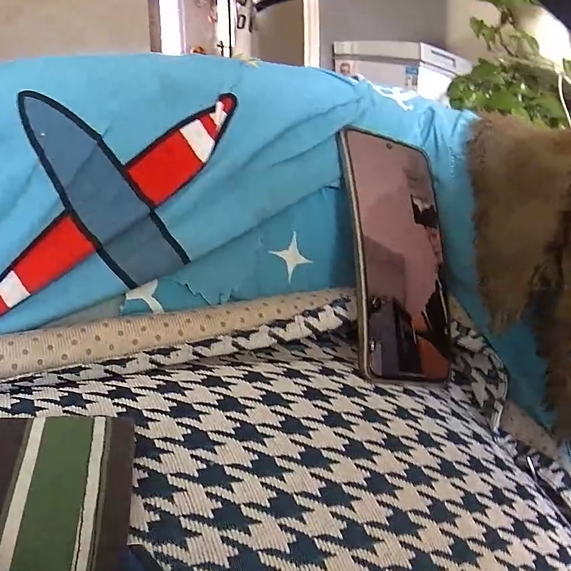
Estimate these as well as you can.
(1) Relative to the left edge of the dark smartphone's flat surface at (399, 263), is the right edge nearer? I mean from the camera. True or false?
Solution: False
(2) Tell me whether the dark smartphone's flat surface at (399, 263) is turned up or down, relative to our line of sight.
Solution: Up
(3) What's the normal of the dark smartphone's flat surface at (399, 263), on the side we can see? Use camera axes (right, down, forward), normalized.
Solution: [0.38, -0.16, -0.91]
